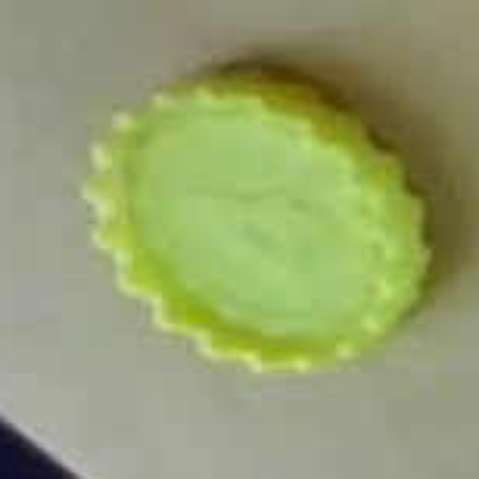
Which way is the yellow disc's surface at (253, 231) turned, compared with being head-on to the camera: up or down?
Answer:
down
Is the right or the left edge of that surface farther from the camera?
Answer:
left
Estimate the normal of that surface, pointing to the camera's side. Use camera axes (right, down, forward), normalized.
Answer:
[-0.61, 0.44, -0.66]
